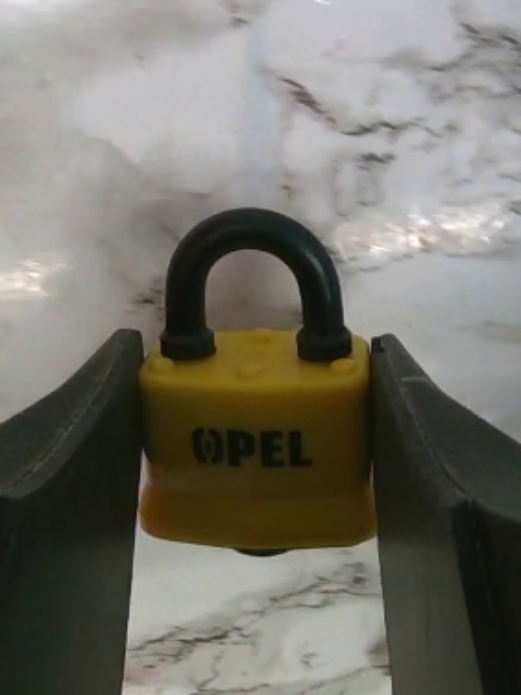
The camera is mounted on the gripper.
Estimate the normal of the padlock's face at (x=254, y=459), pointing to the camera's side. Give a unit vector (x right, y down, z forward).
[-0.11, 0.40, -0.91]

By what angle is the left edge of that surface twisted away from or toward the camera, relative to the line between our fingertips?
4° away

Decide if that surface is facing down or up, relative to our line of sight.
down

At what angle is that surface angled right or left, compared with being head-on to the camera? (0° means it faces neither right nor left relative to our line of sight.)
8° left

